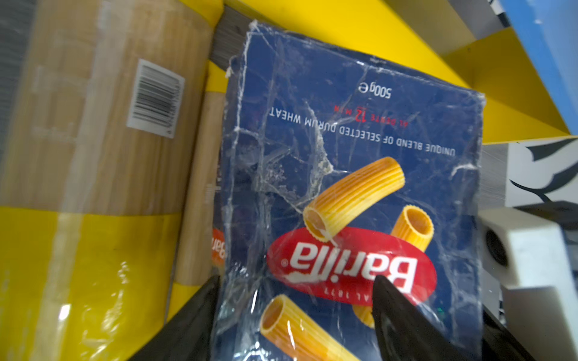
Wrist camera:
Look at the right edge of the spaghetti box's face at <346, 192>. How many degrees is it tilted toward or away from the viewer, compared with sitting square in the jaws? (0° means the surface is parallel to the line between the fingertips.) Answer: 11 degrees away
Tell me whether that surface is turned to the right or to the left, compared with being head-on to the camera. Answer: Right
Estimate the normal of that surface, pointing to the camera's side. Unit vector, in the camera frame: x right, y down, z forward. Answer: [0.17, -0.03, -0.98]
